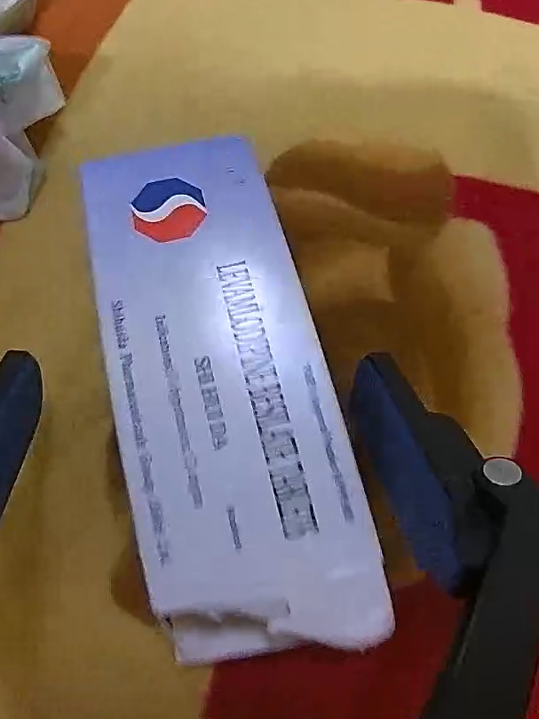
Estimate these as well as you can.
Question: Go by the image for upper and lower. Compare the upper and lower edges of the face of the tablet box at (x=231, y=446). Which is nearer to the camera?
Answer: Lower.

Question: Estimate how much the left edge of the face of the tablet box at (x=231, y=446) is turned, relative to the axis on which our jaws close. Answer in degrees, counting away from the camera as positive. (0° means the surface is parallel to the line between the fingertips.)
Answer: 6

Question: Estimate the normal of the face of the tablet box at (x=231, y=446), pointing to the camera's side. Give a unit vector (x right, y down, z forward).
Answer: (0.02, -0.39, -0.92)

